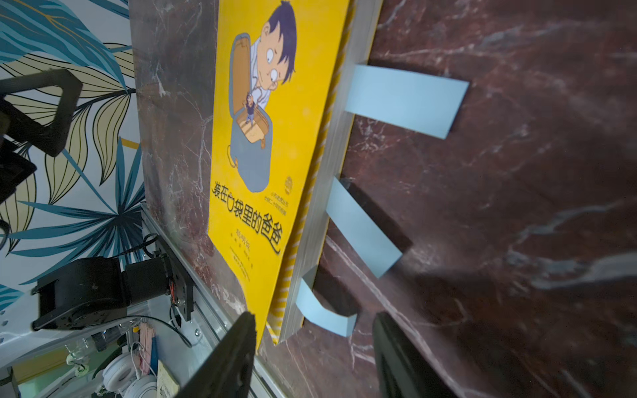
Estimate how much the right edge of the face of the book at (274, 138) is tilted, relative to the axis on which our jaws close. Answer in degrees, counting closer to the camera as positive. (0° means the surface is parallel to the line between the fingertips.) 47
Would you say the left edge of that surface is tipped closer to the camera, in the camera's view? no
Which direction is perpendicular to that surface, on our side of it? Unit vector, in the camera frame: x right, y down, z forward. x=-0.72, y=0.09, z=-0.69
